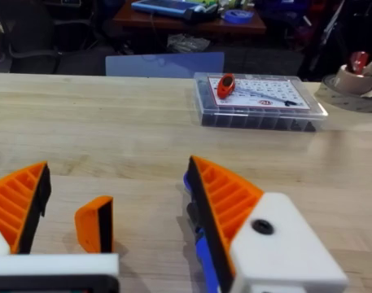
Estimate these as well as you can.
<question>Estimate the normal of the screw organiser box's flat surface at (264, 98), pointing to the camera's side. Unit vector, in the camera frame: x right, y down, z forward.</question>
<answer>x=0.16, y=-0.74, z=-0.66</answer>
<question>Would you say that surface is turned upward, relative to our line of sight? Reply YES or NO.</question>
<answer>YES</answer>
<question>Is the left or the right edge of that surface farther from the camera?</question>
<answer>the right edge</answer>
